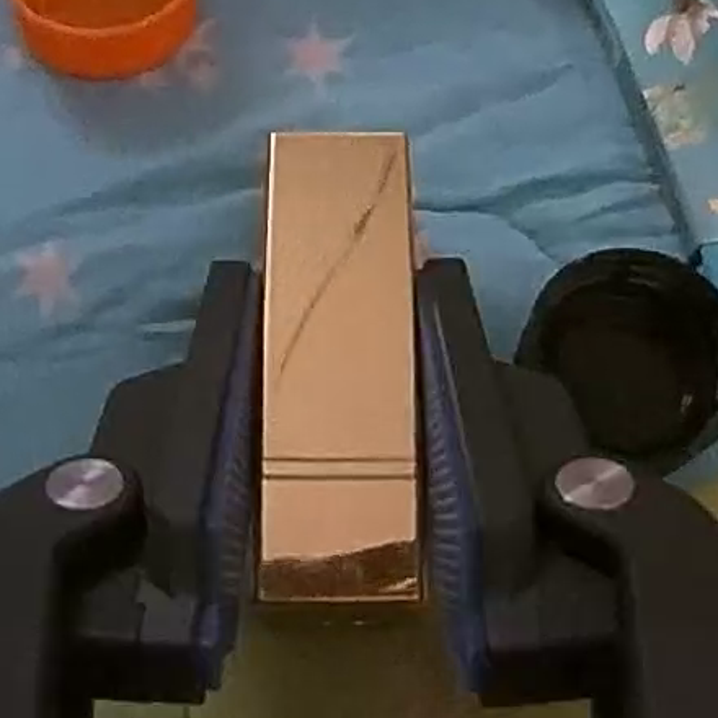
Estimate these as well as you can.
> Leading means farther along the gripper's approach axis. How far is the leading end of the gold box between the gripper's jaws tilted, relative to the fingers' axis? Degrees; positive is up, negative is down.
35
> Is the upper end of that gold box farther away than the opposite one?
yep
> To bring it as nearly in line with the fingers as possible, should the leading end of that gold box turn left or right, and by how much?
turn it left by 1 deg
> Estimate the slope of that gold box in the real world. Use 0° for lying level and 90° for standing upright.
1 deg
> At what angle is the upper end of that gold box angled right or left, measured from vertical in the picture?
right by 1 deg
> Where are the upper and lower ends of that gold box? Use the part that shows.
<337, 133> and <332, 604>
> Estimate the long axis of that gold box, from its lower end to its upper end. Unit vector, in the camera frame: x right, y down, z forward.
x=0.00, y=-0.94, z=0.35
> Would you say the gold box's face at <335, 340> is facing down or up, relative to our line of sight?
up
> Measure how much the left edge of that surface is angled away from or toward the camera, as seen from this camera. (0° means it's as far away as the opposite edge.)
away by 2 deg
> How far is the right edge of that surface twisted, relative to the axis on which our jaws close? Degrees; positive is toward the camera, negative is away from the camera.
2
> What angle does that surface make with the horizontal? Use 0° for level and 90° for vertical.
6 deg
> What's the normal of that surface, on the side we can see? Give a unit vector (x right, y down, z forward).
x=-0.01, y=-0.36, z=-0.93
